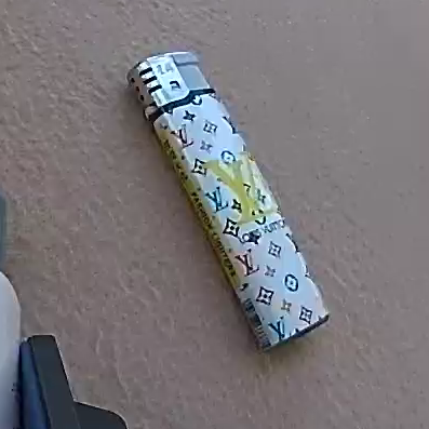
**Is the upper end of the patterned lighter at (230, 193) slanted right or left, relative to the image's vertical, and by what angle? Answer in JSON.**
{"direction": "left", "degrees": 27}

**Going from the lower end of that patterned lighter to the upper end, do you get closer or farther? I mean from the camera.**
farther

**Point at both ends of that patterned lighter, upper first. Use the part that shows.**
(154, 53) and (298, 337)

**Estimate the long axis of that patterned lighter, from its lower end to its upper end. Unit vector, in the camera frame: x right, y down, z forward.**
x=-0.45, y=-0.88, z=0.18

